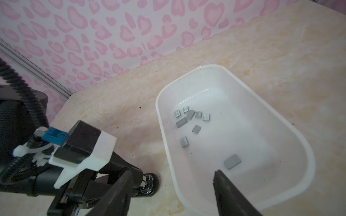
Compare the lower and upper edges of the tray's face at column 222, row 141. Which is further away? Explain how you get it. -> Normal (right, down, forward): [-0.39, -0.60, -0.70]
Result: Upper.
